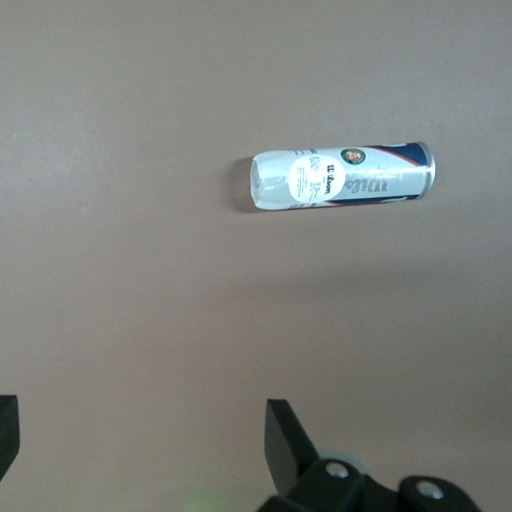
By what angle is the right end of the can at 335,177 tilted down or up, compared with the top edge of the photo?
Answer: 4° up
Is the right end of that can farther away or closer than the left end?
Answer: farther away
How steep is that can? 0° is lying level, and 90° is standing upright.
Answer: 5°
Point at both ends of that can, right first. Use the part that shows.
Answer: 434,171 and 250,182
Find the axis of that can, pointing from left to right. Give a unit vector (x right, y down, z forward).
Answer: (0.95, -0.08, 0.29)
